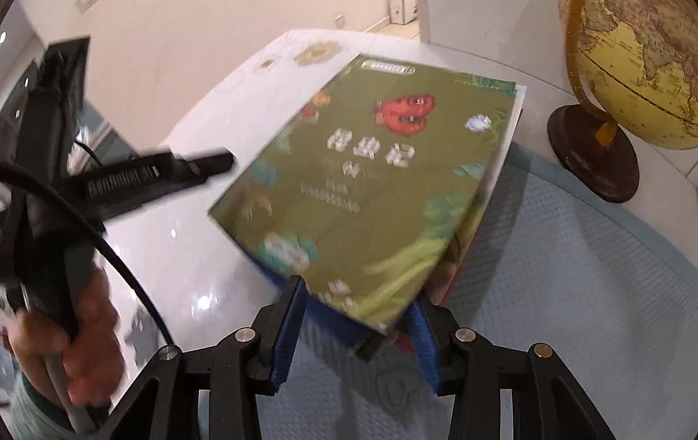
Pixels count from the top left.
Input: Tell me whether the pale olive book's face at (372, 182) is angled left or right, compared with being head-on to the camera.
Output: left
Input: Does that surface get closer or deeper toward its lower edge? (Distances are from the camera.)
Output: closer
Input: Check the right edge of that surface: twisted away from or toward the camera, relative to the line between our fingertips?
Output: toward
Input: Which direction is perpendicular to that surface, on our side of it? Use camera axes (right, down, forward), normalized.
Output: x=-0.27, y=-0.49, z=-0.83
